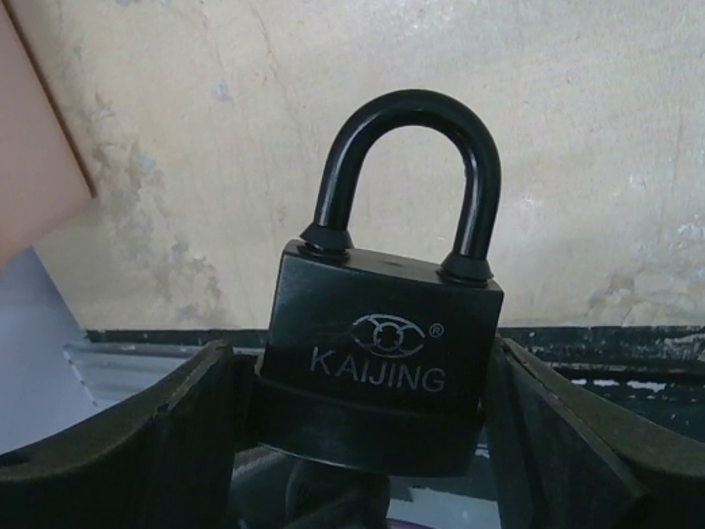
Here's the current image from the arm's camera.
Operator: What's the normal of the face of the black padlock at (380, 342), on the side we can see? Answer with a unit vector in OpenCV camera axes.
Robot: x=0.00, y=0.11, z=-0.99
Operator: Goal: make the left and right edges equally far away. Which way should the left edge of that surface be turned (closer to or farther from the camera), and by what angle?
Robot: Turn it 3° farther from the camera
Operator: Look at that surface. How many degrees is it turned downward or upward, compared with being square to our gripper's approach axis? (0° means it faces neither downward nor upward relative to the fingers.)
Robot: 42° upward
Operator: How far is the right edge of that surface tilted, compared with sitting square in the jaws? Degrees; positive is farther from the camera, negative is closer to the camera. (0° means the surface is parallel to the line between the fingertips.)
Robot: 1
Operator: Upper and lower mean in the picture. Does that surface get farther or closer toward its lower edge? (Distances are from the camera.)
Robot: Farther
